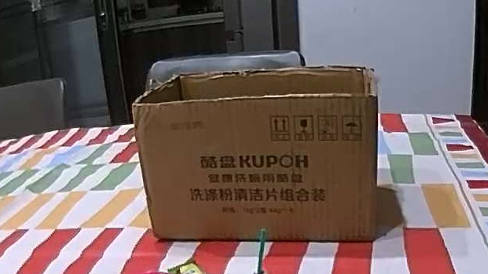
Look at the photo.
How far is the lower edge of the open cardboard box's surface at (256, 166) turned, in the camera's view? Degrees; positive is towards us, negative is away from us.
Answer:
-24
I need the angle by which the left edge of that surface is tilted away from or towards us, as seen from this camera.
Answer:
12 degrees away
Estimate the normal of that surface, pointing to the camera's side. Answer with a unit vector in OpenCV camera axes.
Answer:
(-0.21, 0.34, -0.92)
